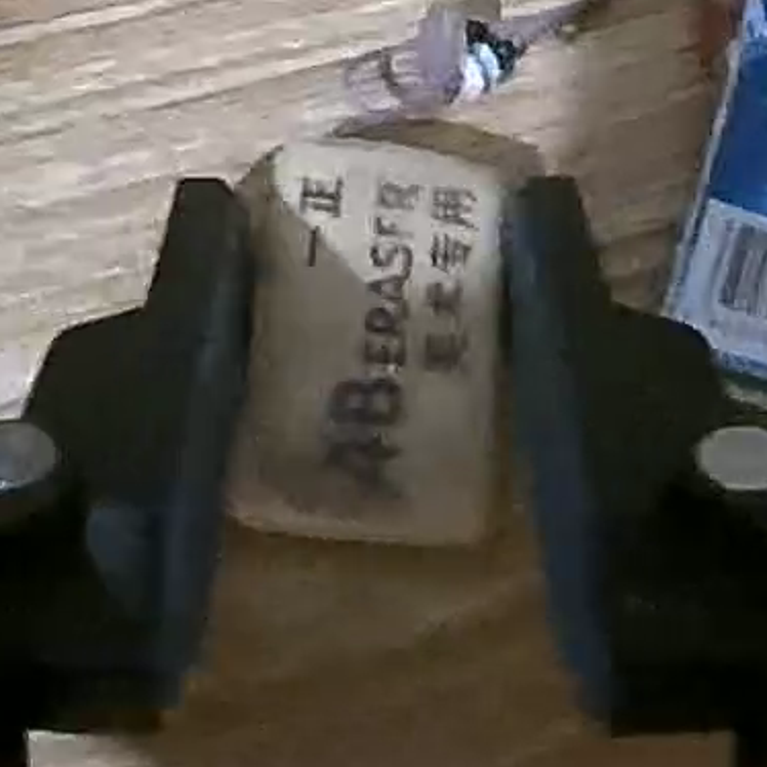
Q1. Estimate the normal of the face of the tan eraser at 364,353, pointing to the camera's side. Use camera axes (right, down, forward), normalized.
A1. [-0.02, -0.21, -0.98]

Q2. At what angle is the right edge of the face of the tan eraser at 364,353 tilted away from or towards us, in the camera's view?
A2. Towards us by 2°

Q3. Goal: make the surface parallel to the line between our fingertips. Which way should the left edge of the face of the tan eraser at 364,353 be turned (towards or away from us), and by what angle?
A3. Turn it towards us by 2°

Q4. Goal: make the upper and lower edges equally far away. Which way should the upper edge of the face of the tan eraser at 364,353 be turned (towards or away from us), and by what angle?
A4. Turn it towards us by 14°

